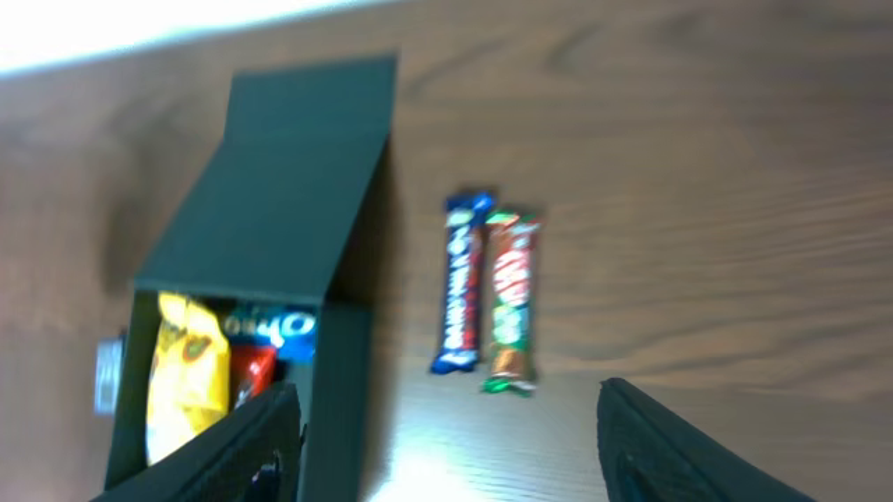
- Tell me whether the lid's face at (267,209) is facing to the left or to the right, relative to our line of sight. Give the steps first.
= Normal (right, down, forward): (-0.26, -0.53, -0.81)
Result: left
